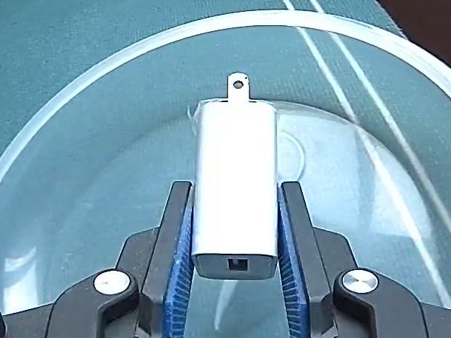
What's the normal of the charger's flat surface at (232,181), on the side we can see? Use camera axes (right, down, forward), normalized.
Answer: (-0.06, -0.39, -0.92)
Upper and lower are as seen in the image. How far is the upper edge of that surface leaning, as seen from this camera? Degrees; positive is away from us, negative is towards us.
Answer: 22
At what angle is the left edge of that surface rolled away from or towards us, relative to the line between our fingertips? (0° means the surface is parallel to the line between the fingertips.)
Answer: away from us by 2°
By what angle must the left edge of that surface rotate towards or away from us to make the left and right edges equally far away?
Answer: turn it towards us by 3°
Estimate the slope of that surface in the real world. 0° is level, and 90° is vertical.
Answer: 17°
